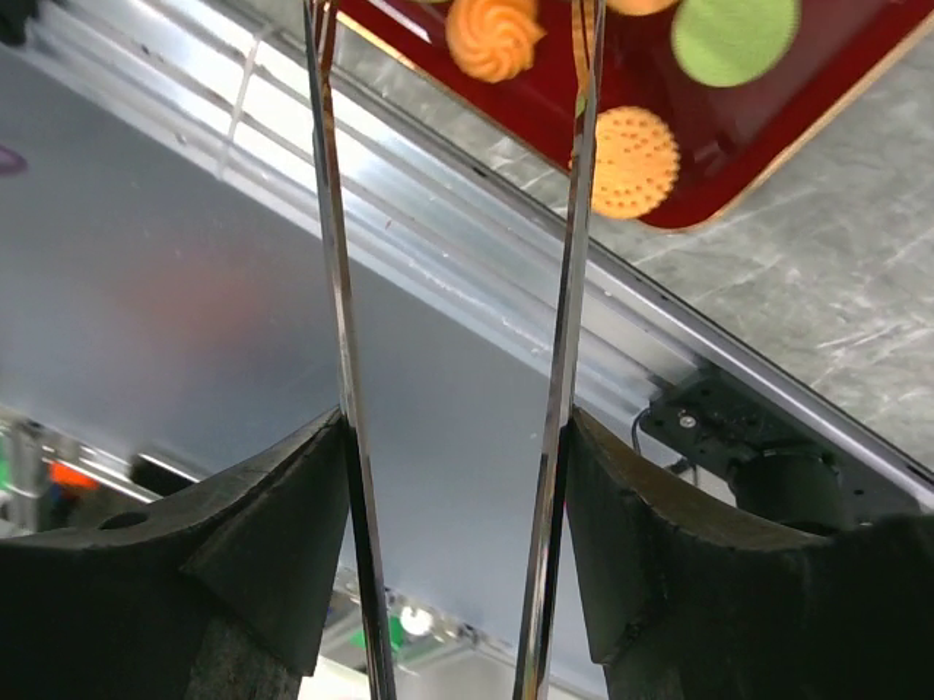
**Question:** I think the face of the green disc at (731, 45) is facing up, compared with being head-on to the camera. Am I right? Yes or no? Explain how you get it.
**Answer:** Normal (right, down, forward): x=-0.23, y=0.63, z=-0.74
Result: no

